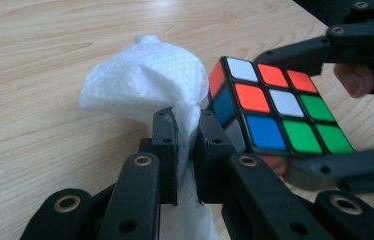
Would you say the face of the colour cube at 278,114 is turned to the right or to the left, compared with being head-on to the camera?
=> to the right
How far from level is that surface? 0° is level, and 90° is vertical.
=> 1 deg
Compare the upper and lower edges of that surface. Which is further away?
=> the upper edge
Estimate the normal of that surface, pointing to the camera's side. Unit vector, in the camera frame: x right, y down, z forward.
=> x=0.34, y=-0.56, z=-0.76
